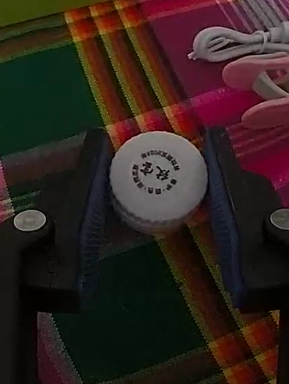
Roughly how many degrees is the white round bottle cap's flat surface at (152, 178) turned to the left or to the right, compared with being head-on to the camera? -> 6° right
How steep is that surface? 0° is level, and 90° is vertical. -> 5°
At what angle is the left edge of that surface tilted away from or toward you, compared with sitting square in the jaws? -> 6° toward
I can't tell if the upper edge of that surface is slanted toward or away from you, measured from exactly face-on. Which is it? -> away
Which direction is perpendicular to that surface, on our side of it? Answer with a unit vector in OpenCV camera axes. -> (0.09, -0.21, -0.97)
